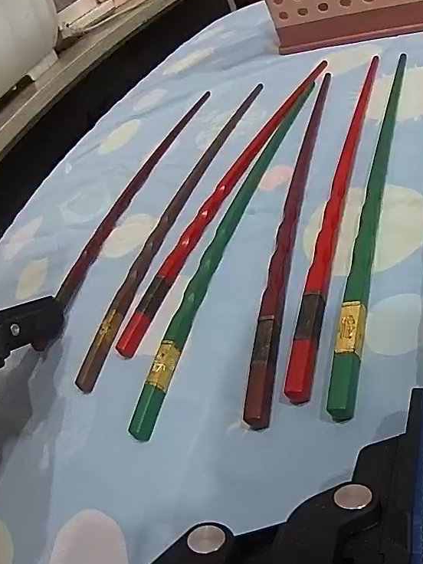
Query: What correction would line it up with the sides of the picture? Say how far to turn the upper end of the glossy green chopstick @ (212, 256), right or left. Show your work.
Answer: Ends: upper (312, 84); lower (137, 439)
Result: Turn it 26° left
